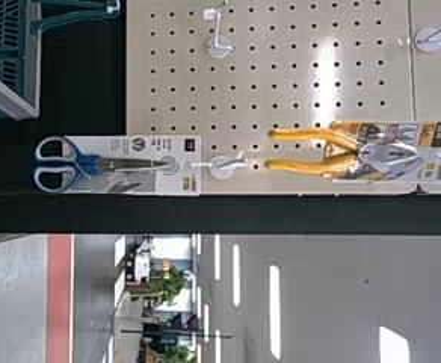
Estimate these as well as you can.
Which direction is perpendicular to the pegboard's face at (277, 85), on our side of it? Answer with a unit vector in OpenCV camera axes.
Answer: [0.18, -0.07, -0.98]
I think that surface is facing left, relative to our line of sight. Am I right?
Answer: no
